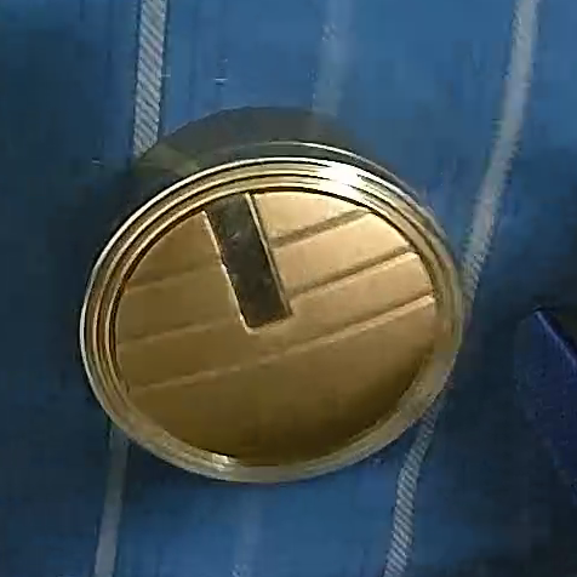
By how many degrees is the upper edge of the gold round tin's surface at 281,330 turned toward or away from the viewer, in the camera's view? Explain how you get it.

Normal (right, down, forward): x=0.13, y=0.45, z=-0.88
Result: toward the viewer by 30 degrees

